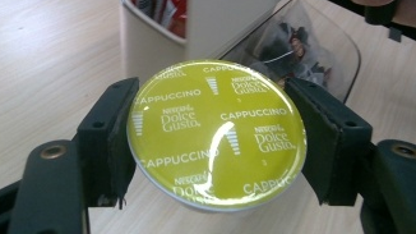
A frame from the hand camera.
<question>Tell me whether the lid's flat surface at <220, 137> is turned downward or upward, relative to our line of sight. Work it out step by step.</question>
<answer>Normal (right, down, forward): [0.10, -0.49, -0.86]
Result: up</answer>
